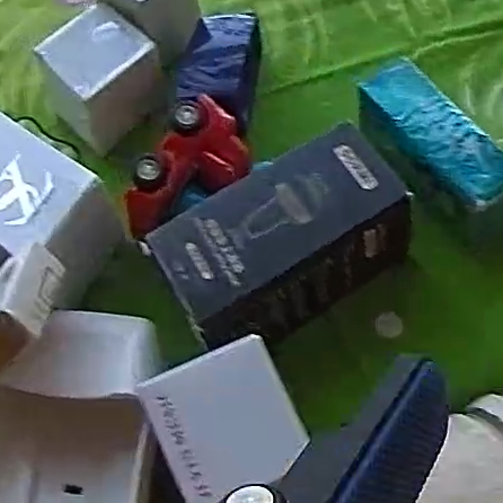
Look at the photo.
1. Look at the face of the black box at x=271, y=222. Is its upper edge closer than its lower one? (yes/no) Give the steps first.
Normal (right, down, forward): [-0.16, -0.49, -0.85]
Result: No
